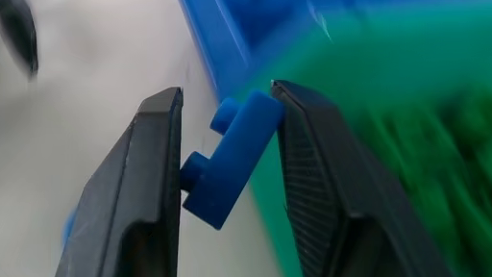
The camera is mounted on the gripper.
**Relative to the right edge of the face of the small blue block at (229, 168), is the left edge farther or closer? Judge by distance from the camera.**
Closer.

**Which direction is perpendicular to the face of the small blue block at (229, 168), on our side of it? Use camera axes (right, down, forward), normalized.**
[0.21, 0.04, -0.98]

